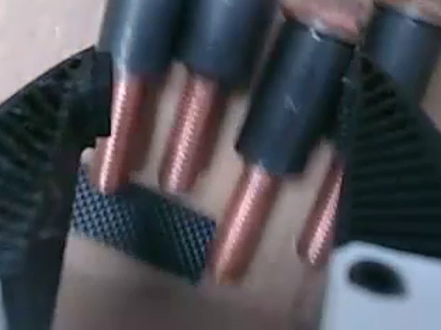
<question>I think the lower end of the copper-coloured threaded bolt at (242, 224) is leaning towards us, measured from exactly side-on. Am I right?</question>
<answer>no</answer>
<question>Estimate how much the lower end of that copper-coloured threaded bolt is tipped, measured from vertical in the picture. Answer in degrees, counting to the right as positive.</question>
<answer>-20</answer>
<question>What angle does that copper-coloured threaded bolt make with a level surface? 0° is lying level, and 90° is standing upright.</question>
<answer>1 degree</answer>
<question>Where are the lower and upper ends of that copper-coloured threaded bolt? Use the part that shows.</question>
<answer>(220, 283) and (263, 168)</answer>
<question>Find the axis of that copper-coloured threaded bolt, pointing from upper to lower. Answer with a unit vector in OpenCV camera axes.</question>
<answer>(-0.35, 0.88, 0.31)</answer>
